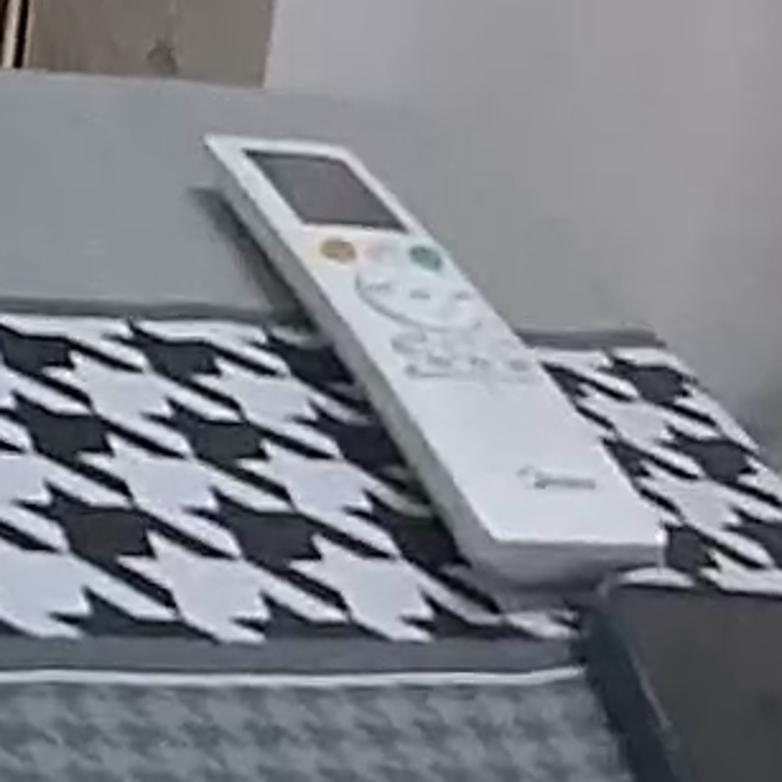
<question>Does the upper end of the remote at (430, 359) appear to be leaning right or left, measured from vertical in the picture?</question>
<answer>Left.</answer>
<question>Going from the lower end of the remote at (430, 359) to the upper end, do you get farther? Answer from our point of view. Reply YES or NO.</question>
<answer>YES</answer>
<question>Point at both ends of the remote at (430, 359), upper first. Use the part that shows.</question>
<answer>(231, 118) and (608, 613)</answer>
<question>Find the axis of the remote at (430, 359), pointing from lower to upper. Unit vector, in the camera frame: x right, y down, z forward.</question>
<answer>x=-0.40, y=-0.52, z=0.75</answer>
